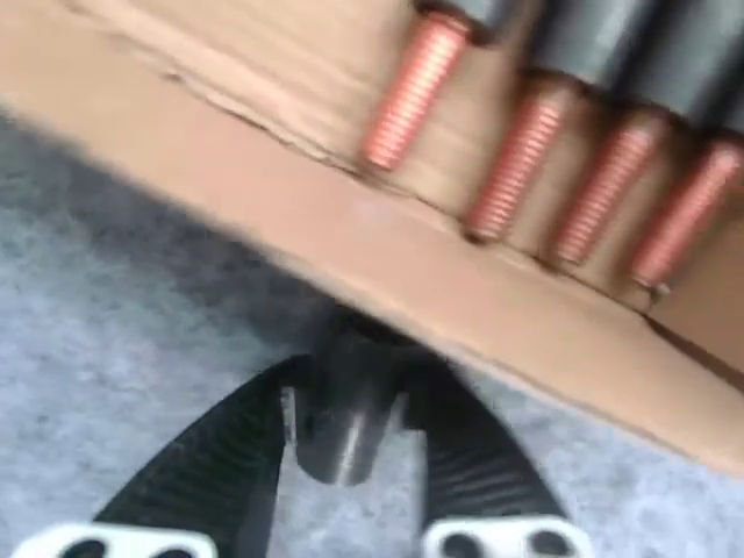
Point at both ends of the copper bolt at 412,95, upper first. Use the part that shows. 453,16 and 375,167
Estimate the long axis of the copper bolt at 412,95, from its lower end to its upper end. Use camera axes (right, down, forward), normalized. (0.47, -0.86, -0.21)
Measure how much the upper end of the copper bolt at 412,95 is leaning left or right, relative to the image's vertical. right by 27°
